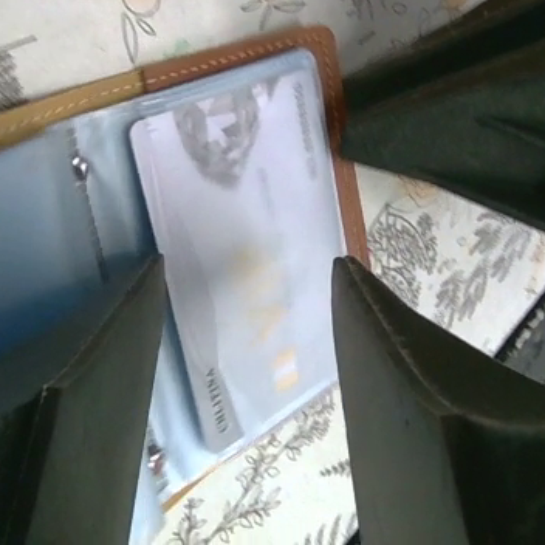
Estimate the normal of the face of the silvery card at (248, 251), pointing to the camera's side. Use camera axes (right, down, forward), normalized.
[0.66, 0.20, -0.72]
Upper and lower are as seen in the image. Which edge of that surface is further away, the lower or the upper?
Lower
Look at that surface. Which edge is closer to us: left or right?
Left
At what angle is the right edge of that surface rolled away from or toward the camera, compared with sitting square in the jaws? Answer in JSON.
{"direction": "away", "degrees": 40}
